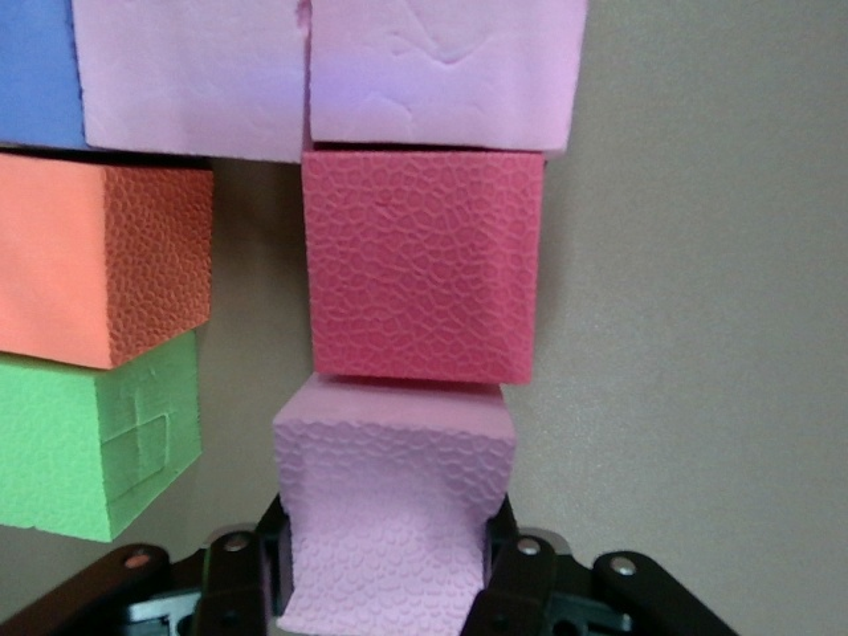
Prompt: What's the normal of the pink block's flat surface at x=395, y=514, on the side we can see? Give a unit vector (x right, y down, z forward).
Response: x=-0.03, y=0.26, z=-0.97

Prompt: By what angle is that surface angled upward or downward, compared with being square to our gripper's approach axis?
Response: 11° down

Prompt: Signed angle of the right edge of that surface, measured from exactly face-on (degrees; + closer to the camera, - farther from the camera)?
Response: 5

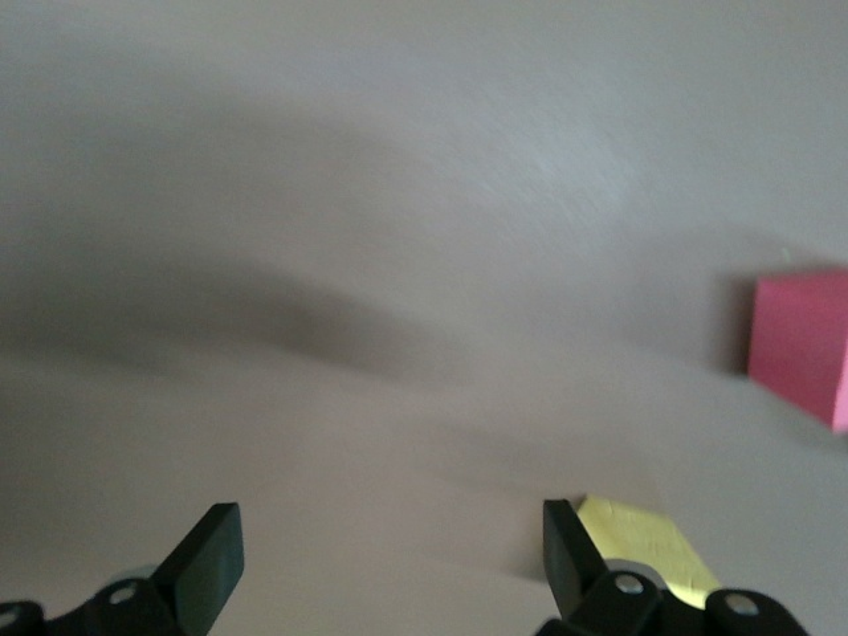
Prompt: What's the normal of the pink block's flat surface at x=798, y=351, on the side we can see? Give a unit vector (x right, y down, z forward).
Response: x=-0.99, y=0.13, z=-0.08

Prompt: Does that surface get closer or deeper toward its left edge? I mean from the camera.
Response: Deeper

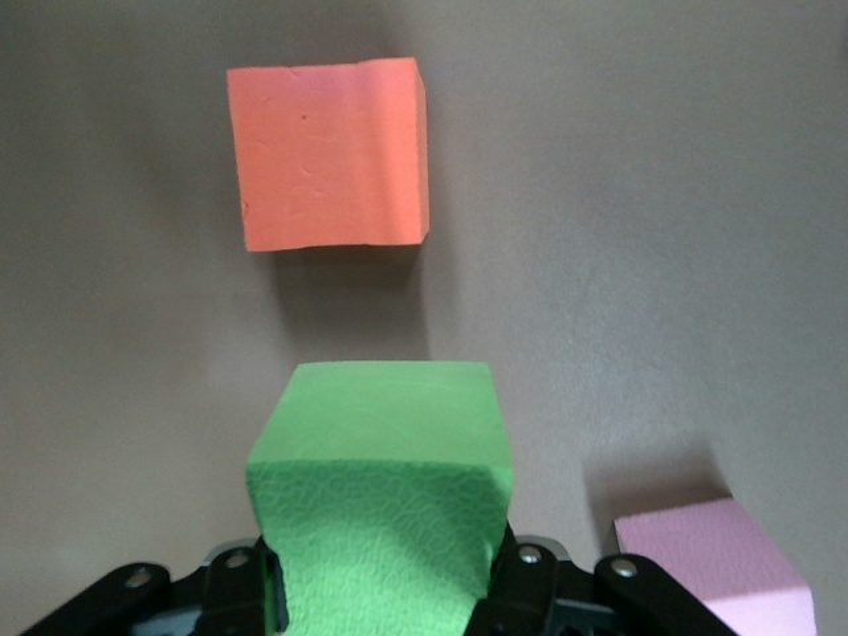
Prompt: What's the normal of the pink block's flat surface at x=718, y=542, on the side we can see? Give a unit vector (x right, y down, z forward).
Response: x=-0.23, y=-0.95, z=-0.20

